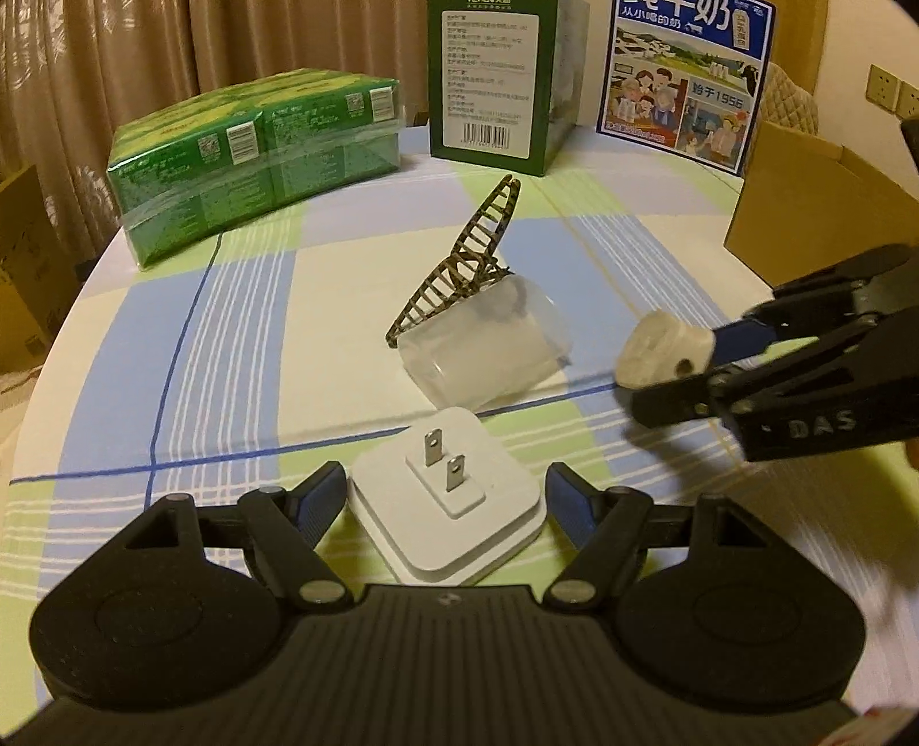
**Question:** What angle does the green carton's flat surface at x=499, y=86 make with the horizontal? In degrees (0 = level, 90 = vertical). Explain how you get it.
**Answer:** Normal (right, down, forward): x=-0.37, y=0.69, z=-0.62
Up: x=0.04, y=-0.65, z=-0.76
Result: 89°.

